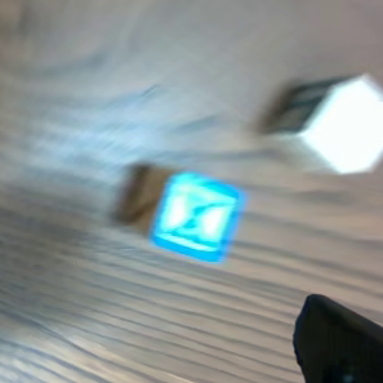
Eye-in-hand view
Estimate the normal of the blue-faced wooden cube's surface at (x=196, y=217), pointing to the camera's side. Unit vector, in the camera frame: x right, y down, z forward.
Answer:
(0.41, 0.11, -0.90)
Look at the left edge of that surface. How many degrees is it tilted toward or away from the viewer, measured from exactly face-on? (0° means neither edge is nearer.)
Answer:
25° toward
